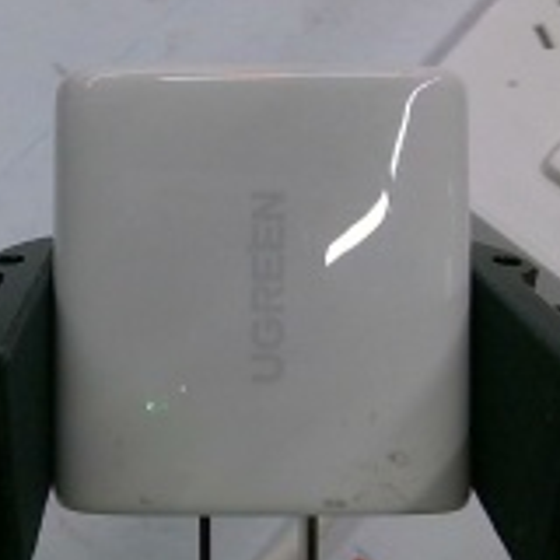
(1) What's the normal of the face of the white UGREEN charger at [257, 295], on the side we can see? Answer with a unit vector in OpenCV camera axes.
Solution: [0.12, -0.01, -0.99]
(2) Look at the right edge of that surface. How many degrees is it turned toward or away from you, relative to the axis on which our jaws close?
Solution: toward by 1 degree
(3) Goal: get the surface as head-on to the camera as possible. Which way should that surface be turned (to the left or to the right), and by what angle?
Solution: turn it left by 5 degrees
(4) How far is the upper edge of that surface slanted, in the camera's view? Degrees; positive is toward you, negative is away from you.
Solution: 0
